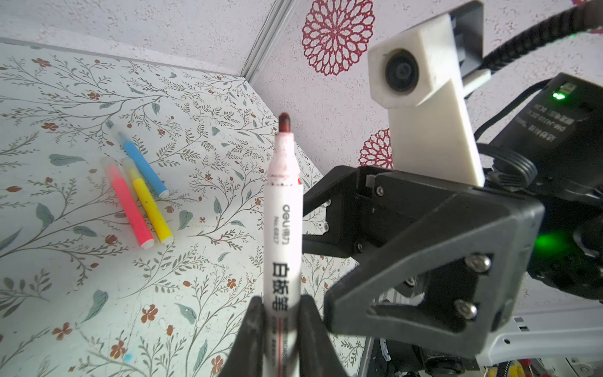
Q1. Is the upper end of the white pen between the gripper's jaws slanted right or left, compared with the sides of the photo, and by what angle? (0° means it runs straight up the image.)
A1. 1 deg right

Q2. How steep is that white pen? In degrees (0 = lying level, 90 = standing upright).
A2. 37 deg

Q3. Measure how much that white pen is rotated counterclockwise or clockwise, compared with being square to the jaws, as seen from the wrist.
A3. 1 deg clockwise

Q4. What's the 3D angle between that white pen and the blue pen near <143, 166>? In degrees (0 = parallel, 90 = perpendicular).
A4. 43 deg

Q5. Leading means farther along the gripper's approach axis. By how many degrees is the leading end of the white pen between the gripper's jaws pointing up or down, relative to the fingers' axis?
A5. 65 deg up

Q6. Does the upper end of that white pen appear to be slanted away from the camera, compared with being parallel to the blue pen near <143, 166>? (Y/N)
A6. N

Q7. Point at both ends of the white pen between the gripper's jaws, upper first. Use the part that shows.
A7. <284, 112> and <281, 376>

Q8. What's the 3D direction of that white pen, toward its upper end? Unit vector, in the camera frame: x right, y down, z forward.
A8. x=0.01, y=-1.00, z=-0.04

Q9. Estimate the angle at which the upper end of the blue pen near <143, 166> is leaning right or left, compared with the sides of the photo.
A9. 36 deg left

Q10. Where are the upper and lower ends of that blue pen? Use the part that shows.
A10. <118, 132> and <166, 197>

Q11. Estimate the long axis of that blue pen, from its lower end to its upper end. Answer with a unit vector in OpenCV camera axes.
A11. x=-0.66, y=-0.75, z=0.06

